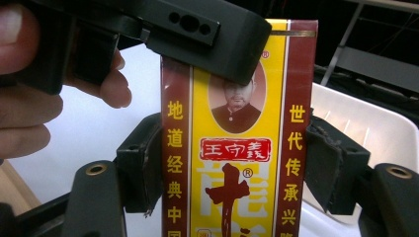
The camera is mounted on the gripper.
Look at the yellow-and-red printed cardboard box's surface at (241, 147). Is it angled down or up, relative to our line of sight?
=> down
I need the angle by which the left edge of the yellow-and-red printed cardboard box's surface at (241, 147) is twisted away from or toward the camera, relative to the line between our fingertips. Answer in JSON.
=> {"direction": "none", "degrees": 0}
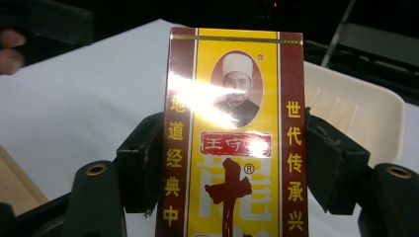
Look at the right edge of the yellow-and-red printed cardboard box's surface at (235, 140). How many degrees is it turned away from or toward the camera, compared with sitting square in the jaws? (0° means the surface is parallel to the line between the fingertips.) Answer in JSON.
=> {"direction": "toward", "degrees": 1}
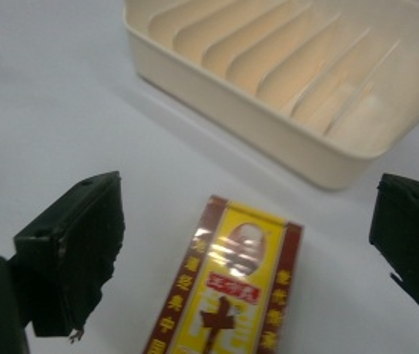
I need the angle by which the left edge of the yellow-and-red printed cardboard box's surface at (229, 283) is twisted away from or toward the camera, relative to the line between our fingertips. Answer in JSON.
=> {"direction": "toward", "degrees": 5}
